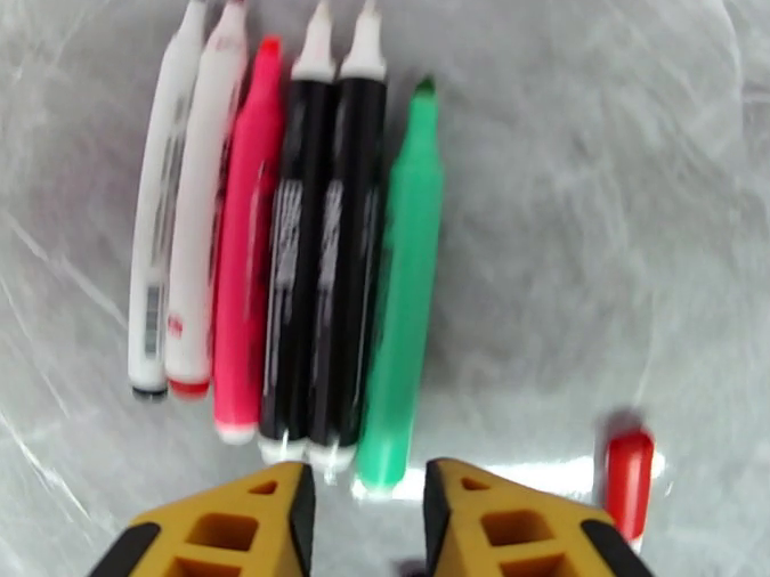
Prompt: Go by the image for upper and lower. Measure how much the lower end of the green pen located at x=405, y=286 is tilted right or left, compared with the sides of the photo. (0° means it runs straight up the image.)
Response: left by 7°

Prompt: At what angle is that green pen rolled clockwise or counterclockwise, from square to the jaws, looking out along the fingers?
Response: clockwise by 7°

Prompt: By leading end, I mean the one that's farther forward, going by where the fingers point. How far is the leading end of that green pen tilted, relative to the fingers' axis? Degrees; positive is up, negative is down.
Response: 64

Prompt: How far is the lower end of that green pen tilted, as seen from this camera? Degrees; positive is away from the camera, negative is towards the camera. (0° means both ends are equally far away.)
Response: 8

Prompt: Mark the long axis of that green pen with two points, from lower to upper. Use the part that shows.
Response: x=379, y=492 and x=427, y=77

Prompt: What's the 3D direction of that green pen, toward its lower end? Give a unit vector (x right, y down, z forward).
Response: [-0.11, 0.99, 0.12]

